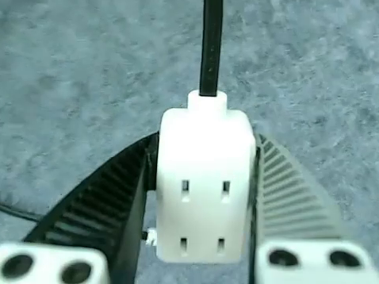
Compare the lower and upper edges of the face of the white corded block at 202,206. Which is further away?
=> The lower edge
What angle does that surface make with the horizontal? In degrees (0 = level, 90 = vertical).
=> 3 degrees
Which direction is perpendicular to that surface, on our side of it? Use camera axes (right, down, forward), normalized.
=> [-0.05, 0.40, -0.92]
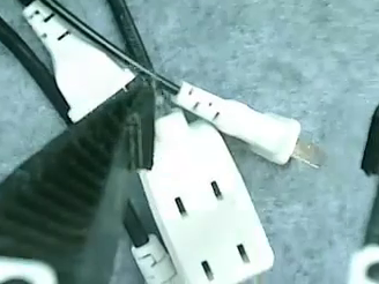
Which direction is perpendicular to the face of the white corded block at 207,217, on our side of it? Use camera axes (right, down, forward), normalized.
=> [0.22, 0.25, -0.94]
